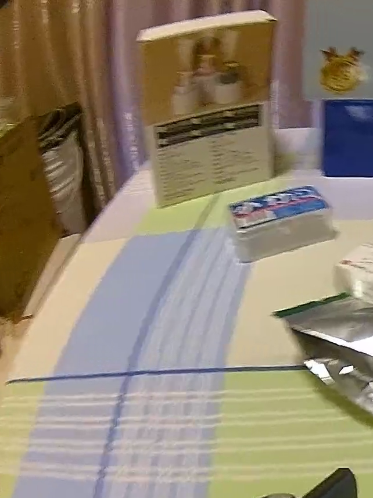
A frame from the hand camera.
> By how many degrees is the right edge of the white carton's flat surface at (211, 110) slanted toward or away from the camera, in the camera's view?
away by 6 degrees
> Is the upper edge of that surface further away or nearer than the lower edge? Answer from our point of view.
nearer
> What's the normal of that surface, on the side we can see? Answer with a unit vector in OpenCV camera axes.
[0.10, 0.49, -0.87]
